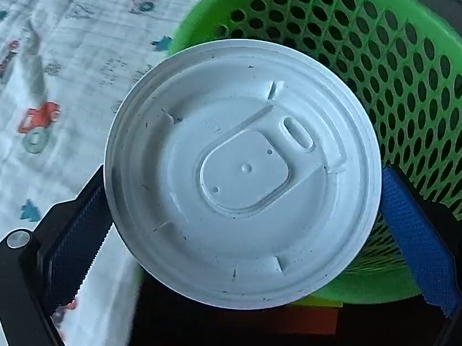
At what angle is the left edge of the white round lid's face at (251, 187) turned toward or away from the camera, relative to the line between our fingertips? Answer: 1° toward
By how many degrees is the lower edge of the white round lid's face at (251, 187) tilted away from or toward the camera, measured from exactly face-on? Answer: 6° toward
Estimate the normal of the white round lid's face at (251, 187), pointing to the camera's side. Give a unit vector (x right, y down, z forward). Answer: x=-0.02, y=-0.14, z=-0.99
